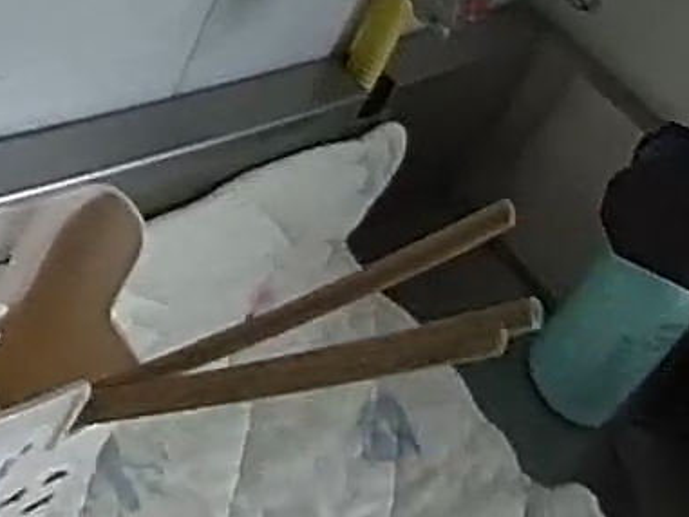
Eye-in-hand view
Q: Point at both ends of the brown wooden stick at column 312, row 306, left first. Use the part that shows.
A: column 101, row 388 and column 516, row 210
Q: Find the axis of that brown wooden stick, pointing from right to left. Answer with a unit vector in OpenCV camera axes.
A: (-0.88, 0.36, 0.32)
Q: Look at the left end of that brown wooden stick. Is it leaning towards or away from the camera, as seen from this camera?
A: Away from the camera
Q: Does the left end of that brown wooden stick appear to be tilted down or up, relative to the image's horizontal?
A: Down
